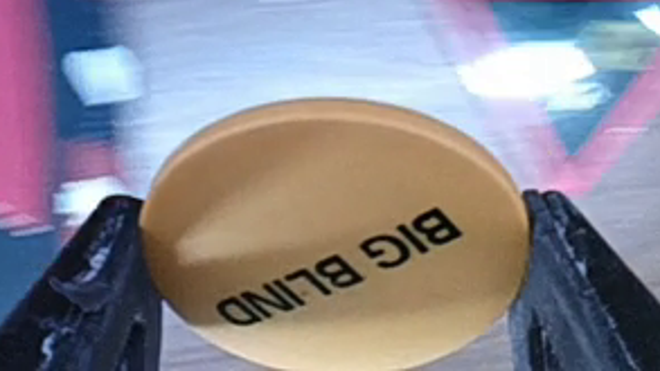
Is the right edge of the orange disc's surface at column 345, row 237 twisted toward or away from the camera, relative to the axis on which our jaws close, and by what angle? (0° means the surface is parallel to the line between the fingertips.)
Toward by 3 degrees
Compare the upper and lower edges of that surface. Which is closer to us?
Upper
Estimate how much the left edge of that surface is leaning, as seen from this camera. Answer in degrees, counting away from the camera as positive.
3
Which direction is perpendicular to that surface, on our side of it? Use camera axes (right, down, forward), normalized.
[-0.05, 0.57, -0.82]
